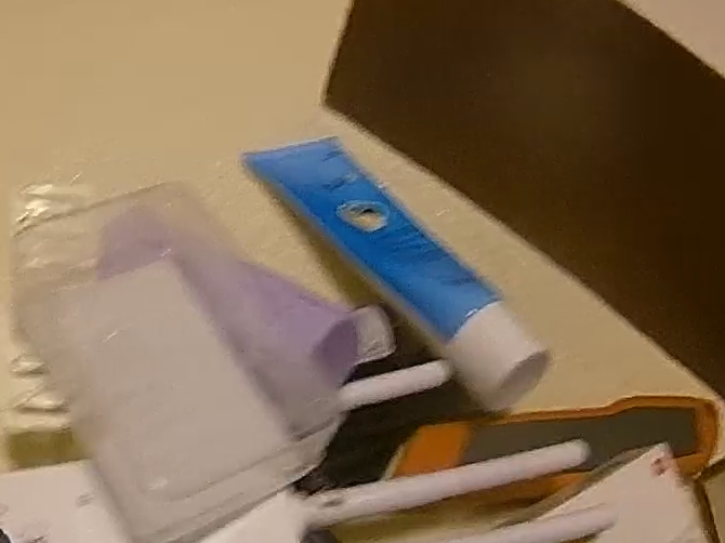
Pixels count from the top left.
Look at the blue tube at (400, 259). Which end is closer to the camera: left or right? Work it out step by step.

Ends: right (528, 392); left (264, 133)
Axis, left to right (right, down, forward): x=0.54, y=0.56, z=-0.63
Result: the right end

